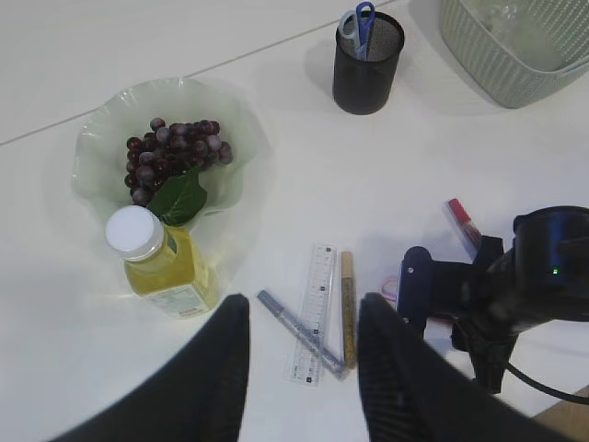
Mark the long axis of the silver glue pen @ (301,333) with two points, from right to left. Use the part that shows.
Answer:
(345,376) and (260,293)
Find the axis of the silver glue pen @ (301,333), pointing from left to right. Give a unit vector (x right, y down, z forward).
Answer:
[0.73, 0.63, -0.27]
